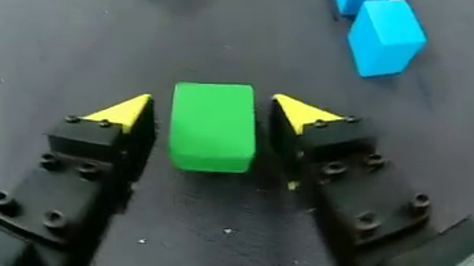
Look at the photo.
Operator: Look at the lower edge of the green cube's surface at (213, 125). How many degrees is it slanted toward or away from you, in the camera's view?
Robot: 22° toward
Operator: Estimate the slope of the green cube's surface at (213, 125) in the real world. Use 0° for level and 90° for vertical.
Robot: 3°
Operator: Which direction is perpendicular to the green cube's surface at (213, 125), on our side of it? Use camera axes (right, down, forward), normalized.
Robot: [0.04, -0.35, -0.94]
